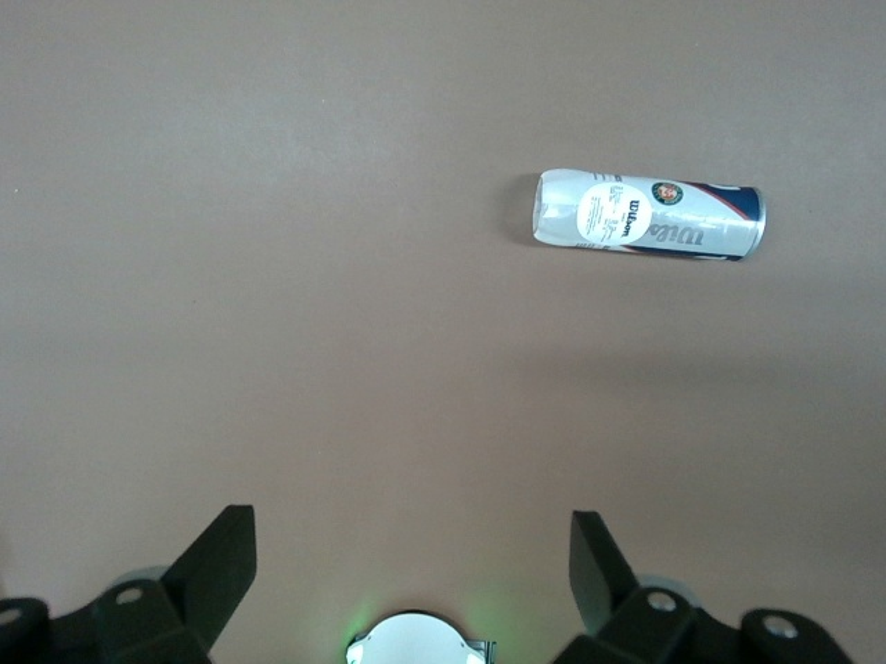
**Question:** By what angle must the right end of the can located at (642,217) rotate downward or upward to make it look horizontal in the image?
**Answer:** Turn it up by 6°

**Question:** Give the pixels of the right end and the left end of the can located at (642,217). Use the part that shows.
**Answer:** (764,230) and (534,205)

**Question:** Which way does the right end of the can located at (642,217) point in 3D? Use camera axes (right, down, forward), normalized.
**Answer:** x=0.99, y=0.10, z=0.00

